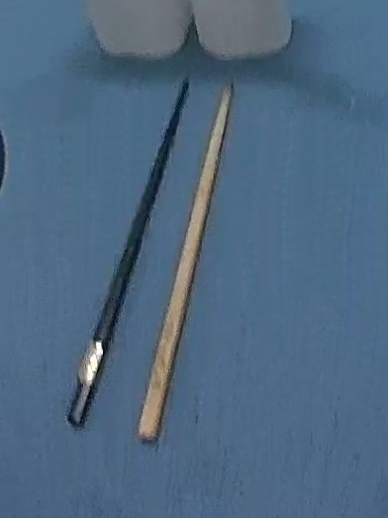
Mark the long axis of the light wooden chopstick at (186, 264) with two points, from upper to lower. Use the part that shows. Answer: (229, 83) and (144, 441)
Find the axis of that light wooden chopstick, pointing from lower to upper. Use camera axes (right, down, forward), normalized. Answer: x=0.18, y=-0.82, z=0.55
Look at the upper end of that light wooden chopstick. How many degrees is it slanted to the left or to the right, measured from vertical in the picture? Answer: Right by 13°
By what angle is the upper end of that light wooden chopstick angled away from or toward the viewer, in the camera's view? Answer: Away by 36°
